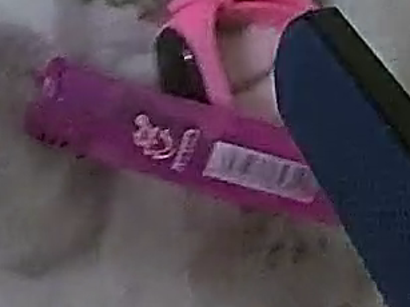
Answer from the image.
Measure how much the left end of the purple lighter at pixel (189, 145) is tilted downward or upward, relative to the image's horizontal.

20° up

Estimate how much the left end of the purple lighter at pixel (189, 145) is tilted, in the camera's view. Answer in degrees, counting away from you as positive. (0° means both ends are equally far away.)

-7

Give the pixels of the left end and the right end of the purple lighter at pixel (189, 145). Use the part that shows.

(32, 85) and (347, 198)

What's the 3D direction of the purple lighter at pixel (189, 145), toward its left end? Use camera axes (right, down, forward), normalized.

(-0.92, -0.36, -0.13)

